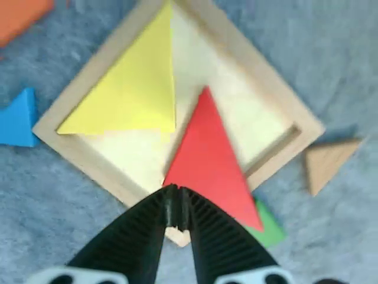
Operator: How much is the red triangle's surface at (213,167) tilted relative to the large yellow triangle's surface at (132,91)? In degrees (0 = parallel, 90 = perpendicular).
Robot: 5 degrees
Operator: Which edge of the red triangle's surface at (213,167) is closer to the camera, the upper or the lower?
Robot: upper
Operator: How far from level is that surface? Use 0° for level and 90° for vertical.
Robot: 3 degrees
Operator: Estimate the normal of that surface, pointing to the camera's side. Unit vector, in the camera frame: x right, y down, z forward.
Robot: (-0.07, 0.36, -0.93)
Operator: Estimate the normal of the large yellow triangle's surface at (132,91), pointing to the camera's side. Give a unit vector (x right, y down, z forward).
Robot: (-0.02, 0.30, -0.95)
